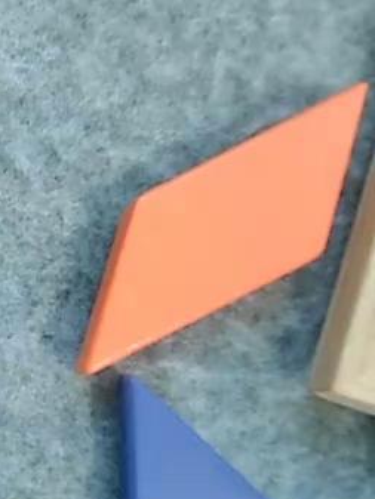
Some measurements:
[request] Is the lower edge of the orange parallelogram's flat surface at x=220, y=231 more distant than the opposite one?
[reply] No.
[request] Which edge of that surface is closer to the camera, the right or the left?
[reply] Left.
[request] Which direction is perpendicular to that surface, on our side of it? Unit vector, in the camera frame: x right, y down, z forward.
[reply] [0.36, -0.20, -0.91]
